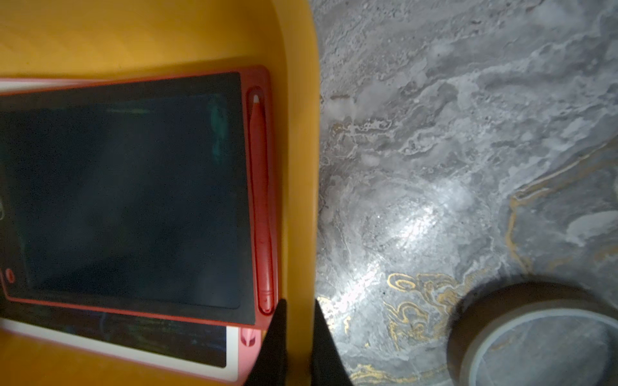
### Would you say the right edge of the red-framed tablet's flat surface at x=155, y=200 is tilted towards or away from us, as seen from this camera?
Towards

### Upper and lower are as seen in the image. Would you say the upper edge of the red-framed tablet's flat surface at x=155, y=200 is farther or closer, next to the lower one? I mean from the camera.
Closer

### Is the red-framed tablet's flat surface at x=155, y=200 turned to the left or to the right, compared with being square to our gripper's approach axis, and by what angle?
9 deg left

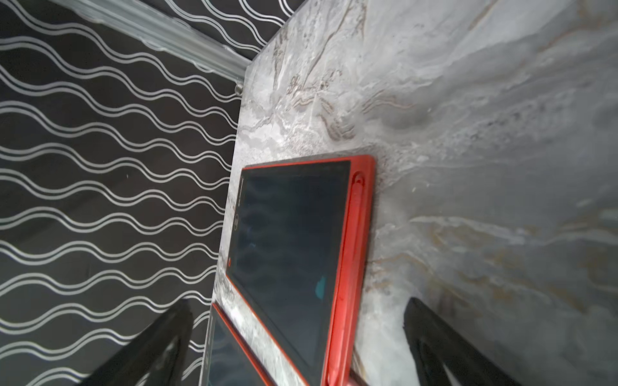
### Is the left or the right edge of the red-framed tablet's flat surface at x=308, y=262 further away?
Left

